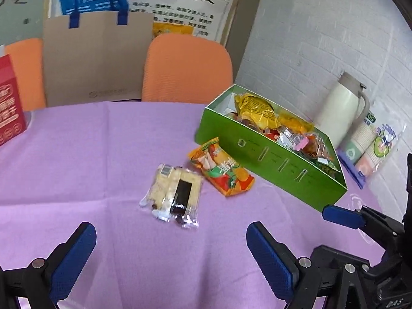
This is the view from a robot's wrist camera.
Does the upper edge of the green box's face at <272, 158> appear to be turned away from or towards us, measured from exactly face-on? Towards.
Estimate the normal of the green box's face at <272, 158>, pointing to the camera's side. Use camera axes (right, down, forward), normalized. (-0.38, 0.53, -0.76)
